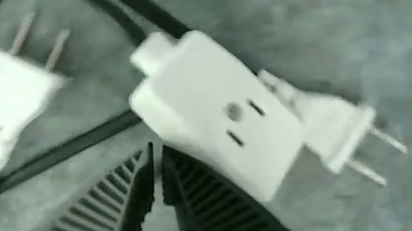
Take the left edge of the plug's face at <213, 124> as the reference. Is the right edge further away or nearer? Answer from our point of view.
Further away
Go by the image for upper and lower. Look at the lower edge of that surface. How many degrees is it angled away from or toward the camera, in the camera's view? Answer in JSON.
{"direction": "toward", "degrees": 7}
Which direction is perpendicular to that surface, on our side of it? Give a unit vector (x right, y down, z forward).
[0.40, -0.13, -0.91]
